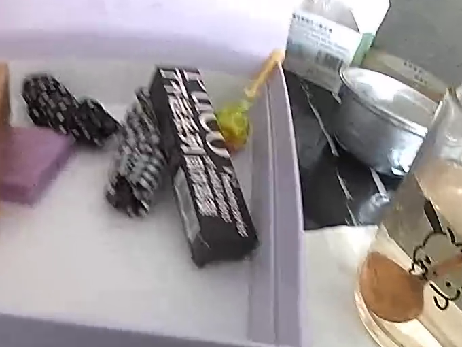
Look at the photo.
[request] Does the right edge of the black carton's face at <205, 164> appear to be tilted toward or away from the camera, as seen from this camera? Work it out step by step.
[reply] Normal (right, down, forward): [0.38, -0.62, -0.69]
Result: away from the camera
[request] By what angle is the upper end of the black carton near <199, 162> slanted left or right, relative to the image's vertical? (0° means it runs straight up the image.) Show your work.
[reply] Ends: upper <171, 63>; lower <227, 262>
Result: left by 16°
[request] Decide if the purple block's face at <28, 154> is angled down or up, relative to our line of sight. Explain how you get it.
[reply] Normal (right, down, forward): [0.25, -0.76, -0.60]
Result: up
